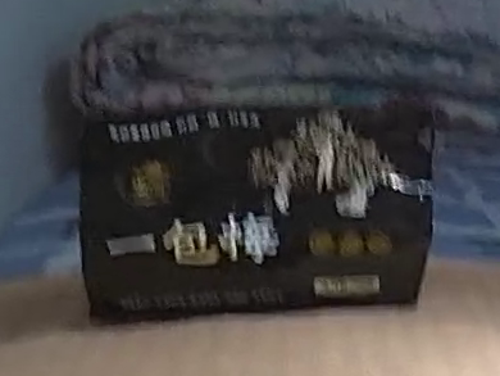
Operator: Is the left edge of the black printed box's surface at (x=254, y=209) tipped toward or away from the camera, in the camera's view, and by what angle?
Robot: Toward the camera by 6 deg
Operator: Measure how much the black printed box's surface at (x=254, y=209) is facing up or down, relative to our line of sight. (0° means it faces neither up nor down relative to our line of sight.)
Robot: Up by 2 deg
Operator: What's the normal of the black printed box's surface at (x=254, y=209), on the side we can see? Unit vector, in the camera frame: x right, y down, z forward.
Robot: [0.11, -0.06, -0.99]
